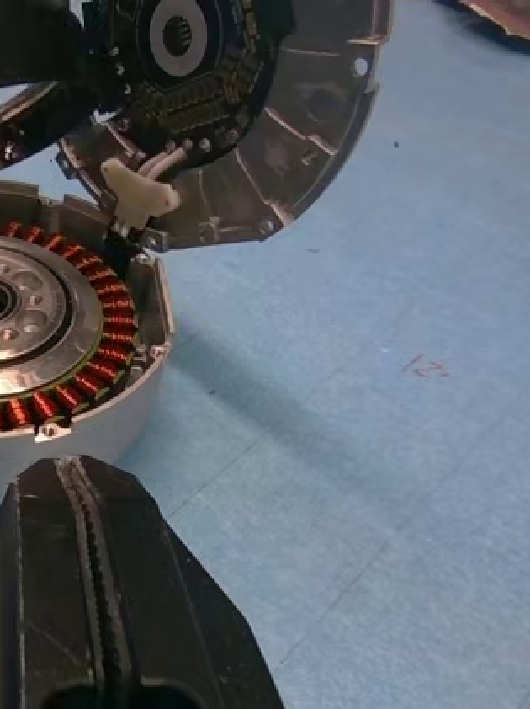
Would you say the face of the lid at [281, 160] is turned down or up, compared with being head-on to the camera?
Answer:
Down.
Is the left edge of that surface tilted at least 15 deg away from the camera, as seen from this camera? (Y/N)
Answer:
Y
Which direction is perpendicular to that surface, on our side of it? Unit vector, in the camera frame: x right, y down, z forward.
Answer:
(-0.64, 0.30, -0.70)
